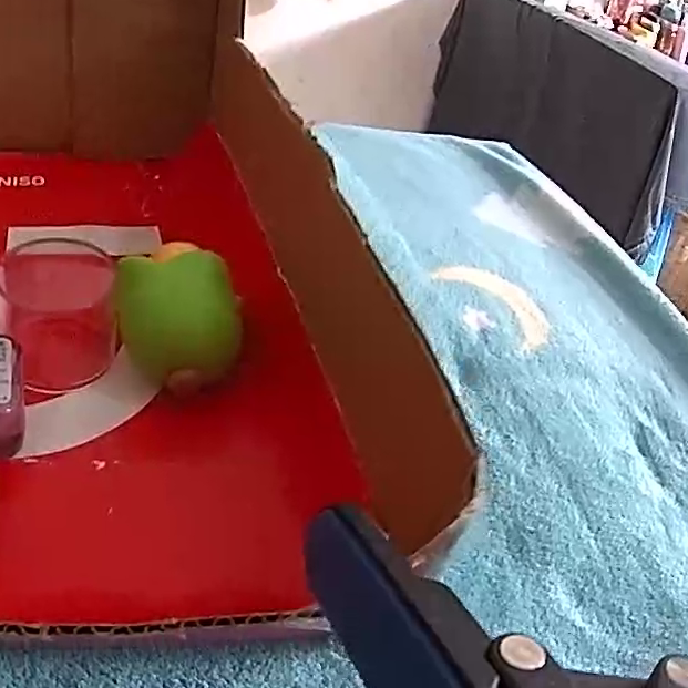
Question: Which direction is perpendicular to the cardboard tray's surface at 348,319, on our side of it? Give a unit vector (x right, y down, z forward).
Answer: [-0.92, 0.02, -0.39]

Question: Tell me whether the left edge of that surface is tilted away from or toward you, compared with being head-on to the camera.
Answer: Away.

